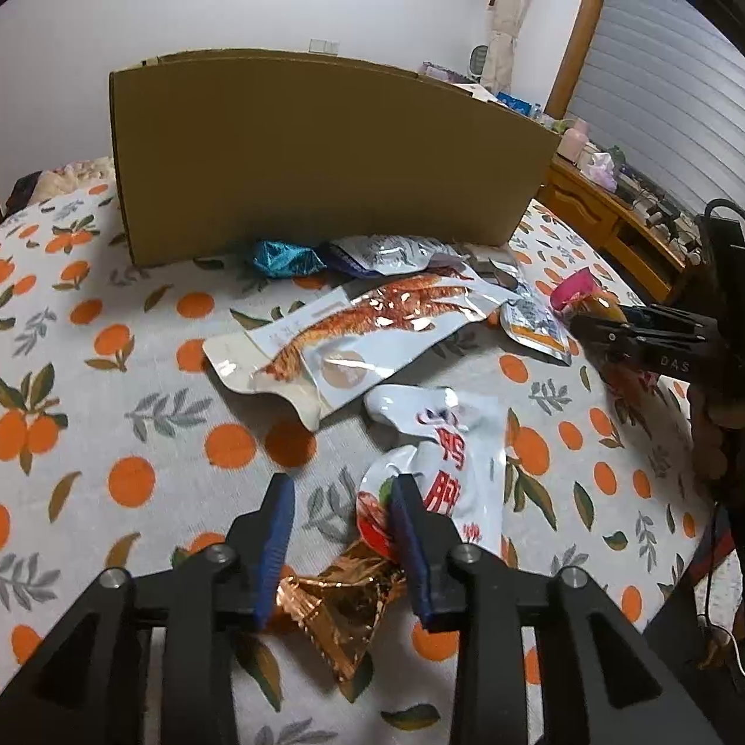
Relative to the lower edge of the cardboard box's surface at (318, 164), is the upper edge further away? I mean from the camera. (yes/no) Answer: No.
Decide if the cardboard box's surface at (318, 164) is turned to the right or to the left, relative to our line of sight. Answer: Right.
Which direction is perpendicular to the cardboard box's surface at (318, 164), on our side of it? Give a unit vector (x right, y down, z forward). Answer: x=0.39, y=0.80, z=-0.47
